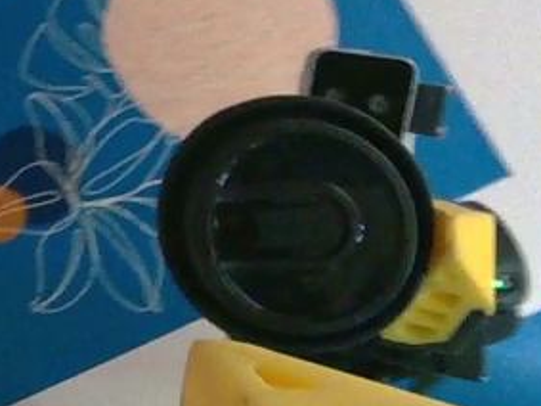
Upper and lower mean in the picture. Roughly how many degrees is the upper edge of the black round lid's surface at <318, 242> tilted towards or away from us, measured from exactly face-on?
Towards by 15°

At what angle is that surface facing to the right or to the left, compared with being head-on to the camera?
Right by 12°

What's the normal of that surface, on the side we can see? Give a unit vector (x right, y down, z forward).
[0.15, 0.21, -0.97]

